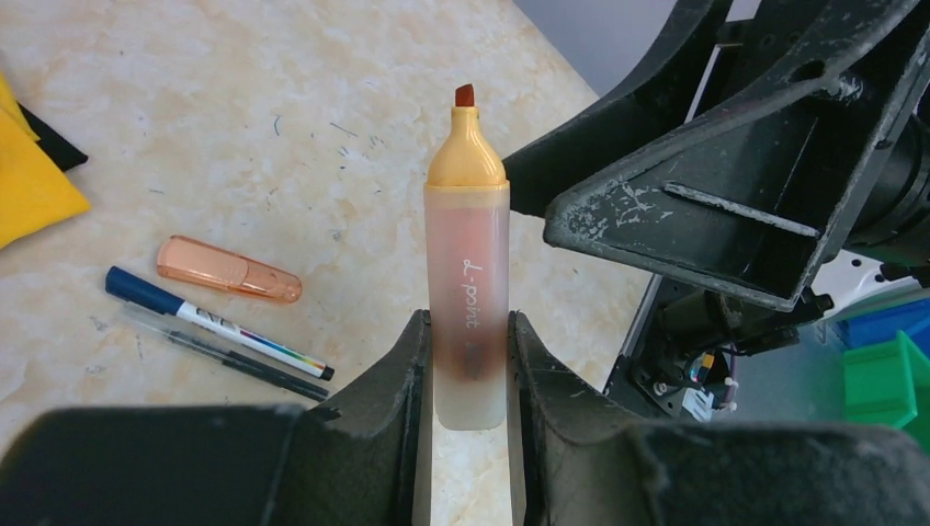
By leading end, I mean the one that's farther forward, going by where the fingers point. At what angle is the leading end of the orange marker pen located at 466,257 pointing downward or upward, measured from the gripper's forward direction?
55° up

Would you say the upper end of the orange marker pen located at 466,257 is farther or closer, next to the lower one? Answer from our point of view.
closer

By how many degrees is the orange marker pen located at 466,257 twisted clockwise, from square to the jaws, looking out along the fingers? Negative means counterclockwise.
-1

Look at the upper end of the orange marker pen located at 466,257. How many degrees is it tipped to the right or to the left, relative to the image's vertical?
1° left

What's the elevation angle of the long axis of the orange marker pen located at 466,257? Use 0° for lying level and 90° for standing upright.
34°

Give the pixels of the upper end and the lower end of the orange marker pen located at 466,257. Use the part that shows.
463,85 and 469,429

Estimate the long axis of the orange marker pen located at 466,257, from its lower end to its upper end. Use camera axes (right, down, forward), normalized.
x=-0.02, y=-0.97, z=-0.25

